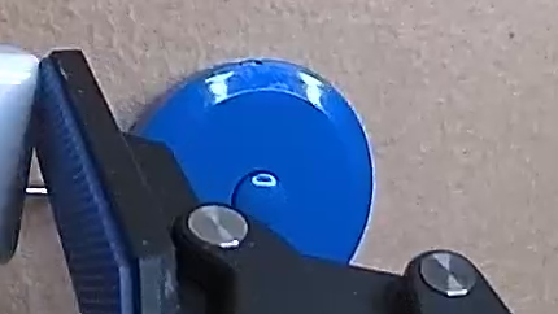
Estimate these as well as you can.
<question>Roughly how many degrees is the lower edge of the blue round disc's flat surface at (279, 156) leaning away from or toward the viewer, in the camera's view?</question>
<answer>4° away.</answer>
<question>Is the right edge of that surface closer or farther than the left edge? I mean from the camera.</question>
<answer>Farther.</answer>
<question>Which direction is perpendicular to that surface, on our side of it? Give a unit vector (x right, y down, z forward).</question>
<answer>(0.43, 0.07, -0.90)</answer>
